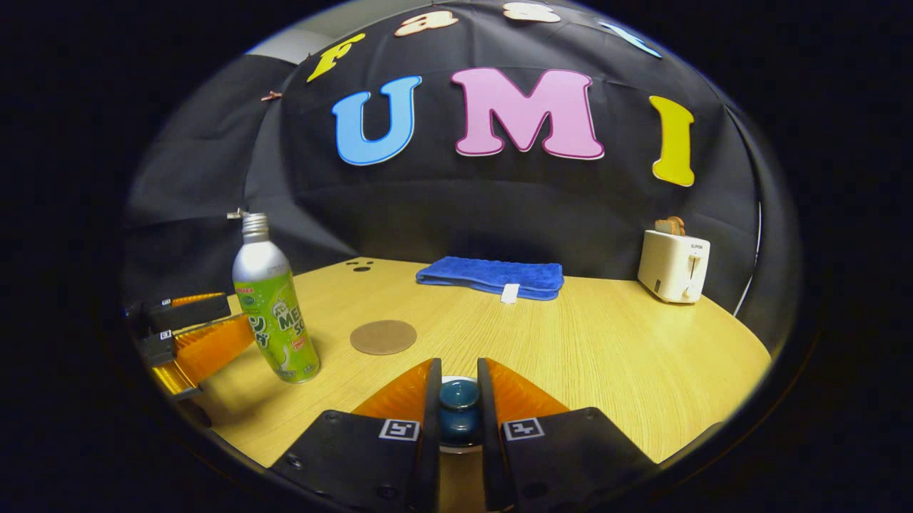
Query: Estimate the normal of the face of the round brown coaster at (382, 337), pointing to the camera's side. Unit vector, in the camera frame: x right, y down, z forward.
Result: x=0.02, y=-0.98, z=-0.18
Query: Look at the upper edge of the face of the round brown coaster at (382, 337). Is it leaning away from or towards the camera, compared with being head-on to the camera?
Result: away from the camera
